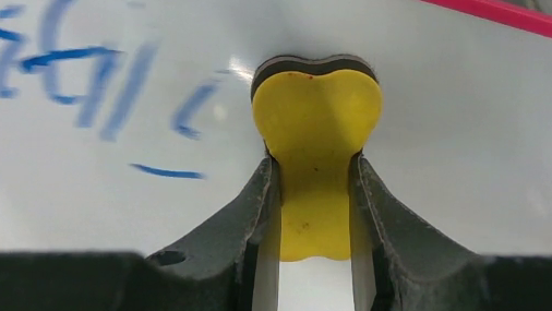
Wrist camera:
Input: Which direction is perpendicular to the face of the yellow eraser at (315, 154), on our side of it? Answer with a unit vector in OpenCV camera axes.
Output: (-0.07, 0.33, -0.94)
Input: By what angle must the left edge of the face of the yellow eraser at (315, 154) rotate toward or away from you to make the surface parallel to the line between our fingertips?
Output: Turn it away from me by 2 degrees.
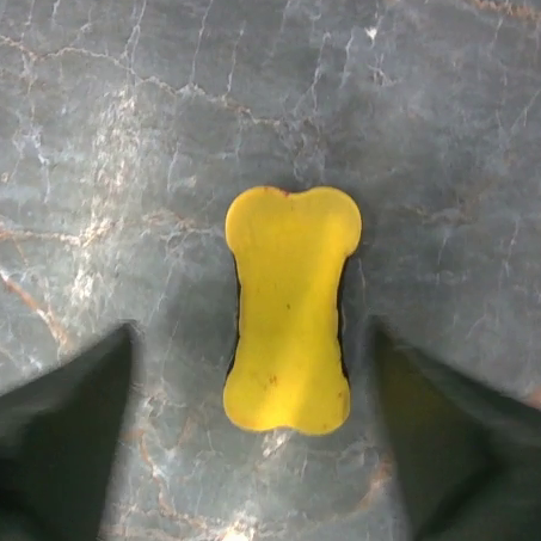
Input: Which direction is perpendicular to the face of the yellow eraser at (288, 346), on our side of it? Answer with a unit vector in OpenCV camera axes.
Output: (-0.07, 0.21, -0.98)
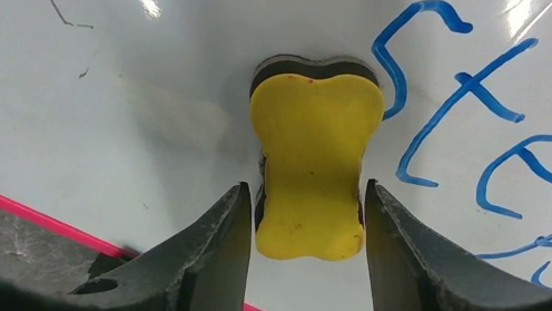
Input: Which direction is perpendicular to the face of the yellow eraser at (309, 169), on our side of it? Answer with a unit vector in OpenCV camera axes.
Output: (-0.08, 0.38, -0.92)
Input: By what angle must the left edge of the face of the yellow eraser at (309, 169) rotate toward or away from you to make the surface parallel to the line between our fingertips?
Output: 0 degrees.
